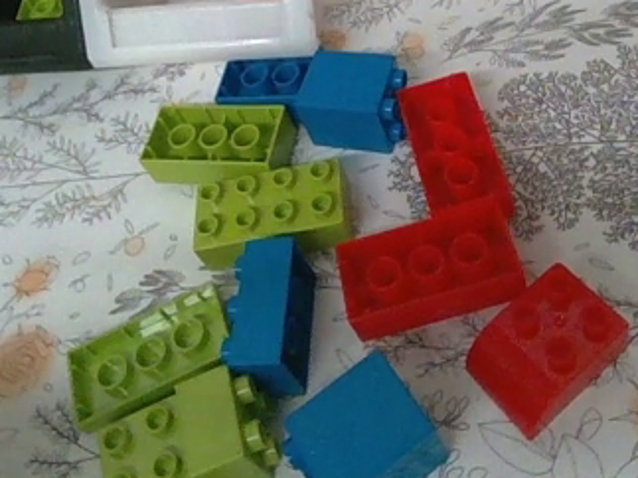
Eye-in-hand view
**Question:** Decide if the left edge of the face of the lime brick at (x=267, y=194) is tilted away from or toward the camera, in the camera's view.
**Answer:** away

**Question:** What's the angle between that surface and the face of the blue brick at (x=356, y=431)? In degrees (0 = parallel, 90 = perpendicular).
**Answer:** 2°

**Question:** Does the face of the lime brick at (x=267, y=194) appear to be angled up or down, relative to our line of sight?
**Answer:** up

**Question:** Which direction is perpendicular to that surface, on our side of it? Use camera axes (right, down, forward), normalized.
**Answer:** x=-0.26, y=-0.46, z=-0.85

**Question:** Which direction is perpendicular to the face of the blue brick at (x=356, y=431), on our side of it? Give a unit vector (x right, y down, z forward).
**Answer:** x=-0.27, y=-0.42, z=-0.86

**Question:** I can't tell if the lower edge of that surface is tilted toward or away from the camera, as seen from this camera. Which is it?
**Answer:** toward

